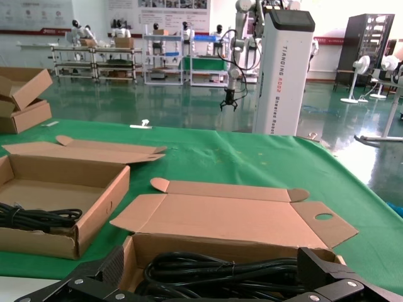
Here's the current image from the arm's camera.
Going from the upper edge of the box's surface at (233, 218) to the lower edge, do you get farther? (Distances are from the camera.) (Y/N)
N
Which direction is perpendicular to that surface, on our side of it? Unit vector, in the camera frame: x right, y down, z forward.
(0.05, -0.99, -0.15)
